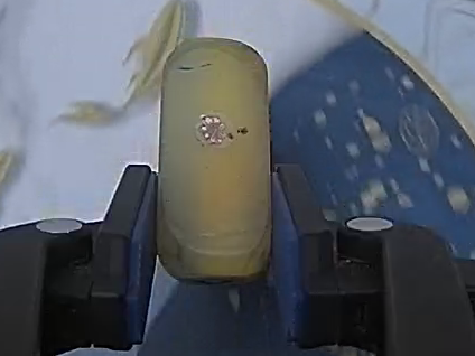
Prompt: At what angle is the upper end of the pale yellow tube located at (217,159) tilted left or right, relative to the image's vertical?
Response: Right by 3 deg

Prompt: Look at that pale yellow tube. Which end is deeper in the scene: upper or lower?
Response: The upper end

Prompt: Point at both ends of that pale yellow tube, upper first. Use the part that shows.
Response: (222,38) and (212,280)

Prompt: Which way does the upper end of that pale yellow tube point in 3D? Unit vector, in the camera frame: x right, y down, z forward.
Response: x=0.03, y=-0.91, z=0.41

